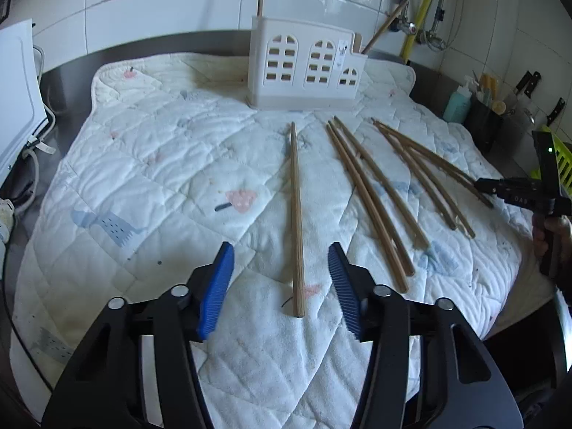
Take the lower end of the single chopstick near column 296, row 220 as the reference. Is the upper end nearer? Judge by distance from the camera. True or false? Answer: False
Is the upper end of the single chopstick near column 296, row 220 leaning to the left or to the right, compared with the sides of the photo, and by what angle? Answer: To the left by 2 degrees
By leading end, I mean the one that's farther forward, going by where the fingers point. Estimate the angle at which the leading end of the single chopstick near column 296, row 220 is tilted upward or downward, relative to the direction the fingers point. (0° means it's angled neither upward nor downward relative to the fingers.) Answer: Upward by 29 degrees
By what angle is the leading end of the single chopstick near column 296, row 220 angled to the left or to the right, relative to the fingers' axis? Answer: To the right by 1 degree
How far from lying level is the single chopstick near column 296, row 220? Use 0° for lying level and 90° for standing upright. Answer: 1 degree
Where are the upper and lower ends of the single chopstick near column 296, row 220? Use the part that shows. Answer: column 292, row 122 and column 298, row 318
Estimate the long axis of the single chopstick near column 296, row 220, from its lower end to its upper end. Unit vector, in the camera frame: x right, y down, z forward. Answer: (0.00, -0.77, 0.64)
